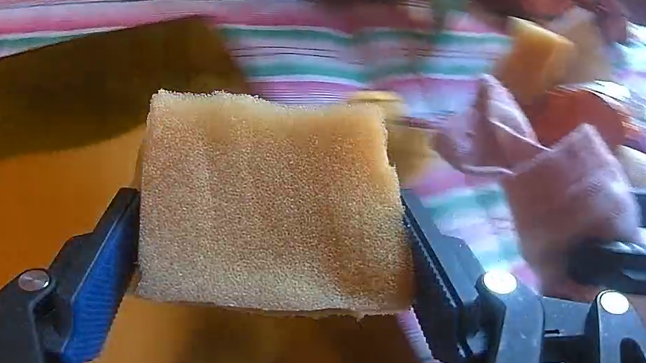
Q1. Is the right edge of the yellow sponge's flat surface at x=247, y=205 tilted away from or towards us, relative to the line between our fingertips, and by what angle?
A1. 6° away

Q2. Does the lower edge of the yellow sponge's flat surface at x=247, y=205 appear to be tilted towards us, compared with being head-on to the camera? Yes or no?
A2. yes

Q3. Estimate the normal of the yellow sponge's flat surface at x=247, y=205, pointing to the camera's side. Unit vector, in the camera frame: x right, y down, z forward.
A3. x=0.23, y=-0.36, z=-0.90

